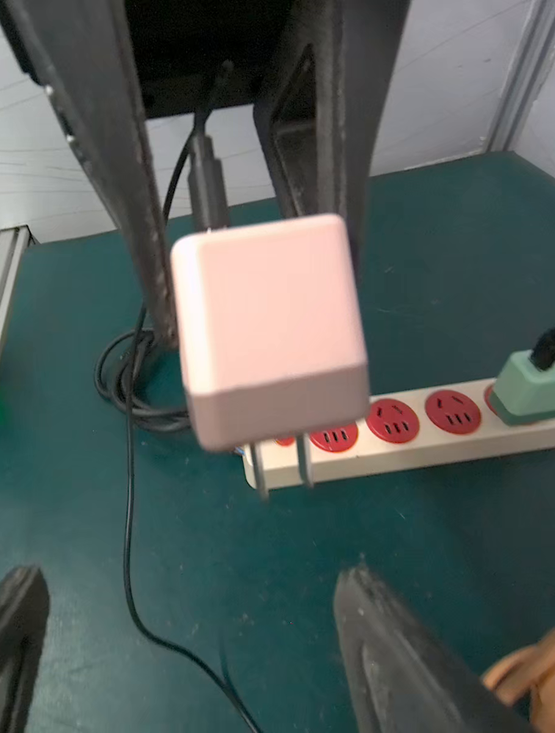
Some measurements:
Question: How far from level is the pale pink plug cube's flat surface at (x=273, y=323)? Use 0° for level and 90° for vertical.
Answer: 44°

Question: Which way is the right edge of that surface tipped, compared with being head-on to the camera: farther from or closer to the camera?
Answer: Farther from the camera

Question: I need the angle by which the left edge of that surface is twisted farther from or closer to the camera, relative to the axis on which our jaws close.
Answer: 3° closer to the camera

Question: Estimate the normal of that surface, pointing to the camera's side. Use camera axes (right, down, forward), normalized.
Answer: x=0.28, y=0.00, z=-0.96

